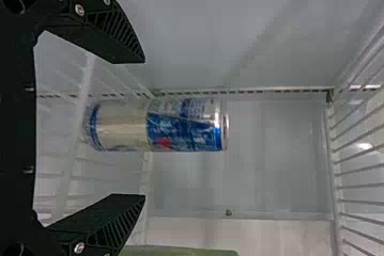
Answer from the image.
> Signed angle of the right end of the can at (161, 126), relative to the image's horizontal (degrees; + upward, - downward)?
2
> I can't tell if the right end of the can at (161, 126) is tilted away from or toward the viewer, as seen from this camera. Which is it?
Toward
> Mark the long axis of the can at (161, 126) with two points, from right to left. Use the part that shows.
(228, 123) and (83, 129)
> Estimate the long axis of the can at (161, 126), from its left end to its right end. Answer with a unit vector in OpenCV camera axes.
x=0.97, y=-0.04, z=-0.24
